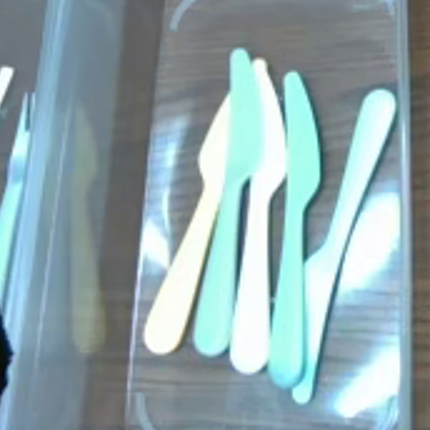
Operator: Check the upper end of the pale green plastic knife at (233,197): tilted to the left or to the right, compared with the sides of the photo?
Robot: Right
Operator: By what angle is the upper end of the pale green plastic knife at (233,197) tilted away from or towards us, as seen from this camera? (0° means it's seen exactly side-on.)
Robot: 6 degrees away
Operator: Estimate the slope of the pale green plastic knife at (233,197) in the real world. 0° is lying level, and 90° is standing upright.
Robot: 1 degree
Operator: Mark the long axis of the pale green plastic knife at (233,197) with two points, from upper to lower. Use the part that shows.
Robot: (256,51) and (208,356)
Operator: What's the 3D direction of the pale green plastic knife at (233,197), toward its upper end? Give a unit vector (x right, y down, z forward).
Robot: [0.14, -0.99, 0.09]
